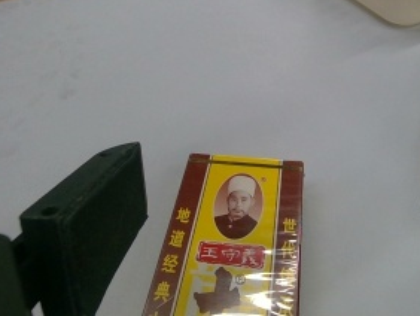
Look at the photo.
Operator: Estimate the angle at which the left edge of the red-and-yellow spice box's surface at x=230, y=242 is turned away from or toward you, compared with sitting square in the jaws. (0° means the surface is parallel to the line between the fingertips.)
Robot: 1 degree away.
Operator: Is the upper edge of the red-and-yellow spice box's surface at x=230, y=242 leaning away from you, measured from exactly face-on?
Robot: Yes.
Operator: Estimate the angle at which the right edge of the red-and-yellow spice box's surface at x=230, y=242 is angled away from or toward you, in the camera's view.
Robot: 5 degrees toward.
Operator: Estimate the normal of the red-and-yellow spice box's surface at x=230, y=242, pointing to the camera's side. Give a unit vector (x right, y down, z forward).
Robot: (-0.12, -0.59, -0.80)
